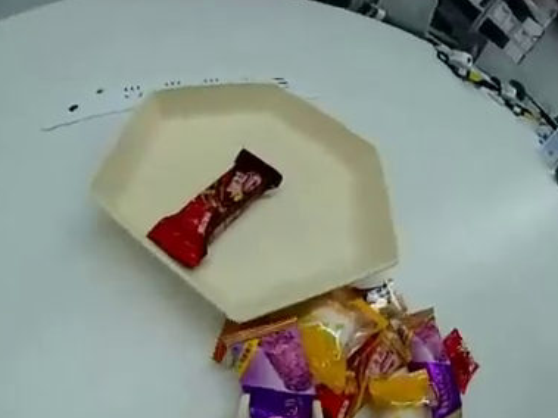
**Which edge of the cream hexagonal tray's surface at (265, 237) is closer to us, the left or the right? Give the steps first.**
Normal (right, down, forward): x=0.30, y=-0.59, z=-0.75
Result: left

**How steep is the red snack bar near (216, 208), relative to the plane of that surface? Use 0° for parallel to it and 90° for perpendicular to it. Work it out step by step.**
Ends: right (268, 161); left (165, 257)
Axis, left to right (right, down, forward): x=0.53, y=-0.58, z=0.62
Other normal: x=0.30, y=-0.59, z=-0.75
Result: 2 deg

